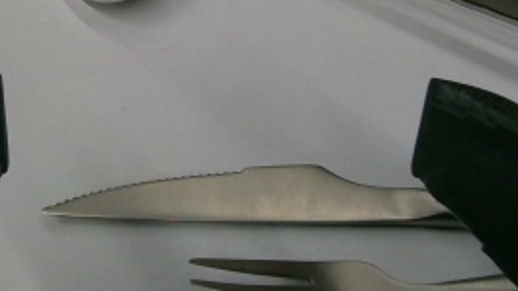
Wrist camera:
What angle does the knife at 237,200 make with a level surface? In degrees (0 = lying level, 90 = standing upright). 1 degree
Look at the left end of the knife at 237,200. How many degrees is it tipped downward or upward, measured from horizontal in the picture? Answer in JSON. {"direction": "down", "degrees": 1}
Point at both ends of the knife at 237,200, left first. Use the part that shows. 44,202 and 456,197
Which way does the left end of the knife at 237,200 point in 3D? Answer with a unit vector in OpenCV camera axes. [-1.00, 0.05, -0.04]
